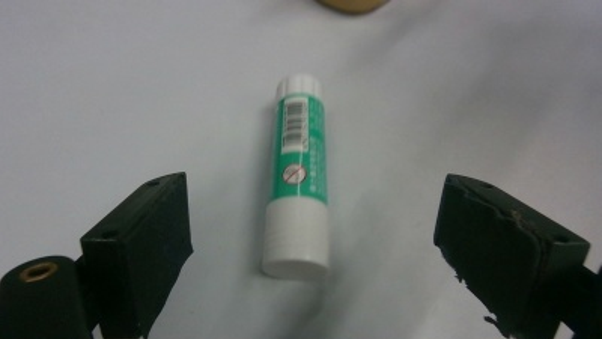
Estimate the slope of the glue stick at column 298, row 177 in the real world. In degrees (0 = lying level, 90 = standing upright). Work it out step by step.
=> Ends: lower column 299, row 279; upper column 297, row 74
Axis, upper to lower (right, down, forward): x=0.01, y=0.84, z=-0.54
Up: x=0.12, y=-0.55, z=-0.83
Result: 1 deg
